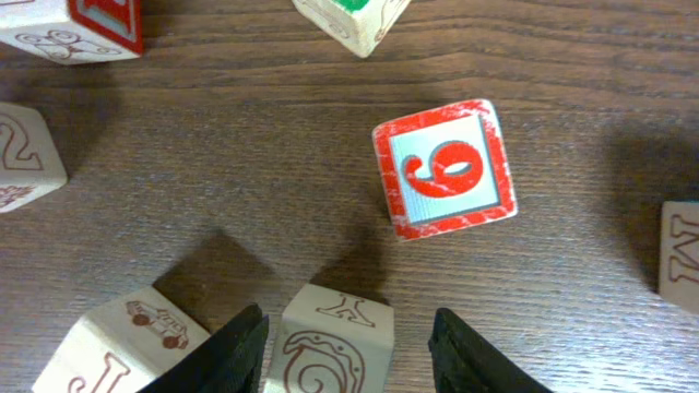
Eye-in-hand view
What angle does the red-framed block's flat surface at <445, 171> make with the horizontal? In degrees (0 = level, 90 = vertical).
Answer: 1°
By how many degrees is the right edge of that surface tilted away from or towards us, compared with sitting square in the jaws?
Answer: Towards us by 7°
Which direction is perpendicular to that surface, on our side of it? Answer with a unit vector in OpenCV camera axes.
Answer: [-0.12, 0.04, -0.99]
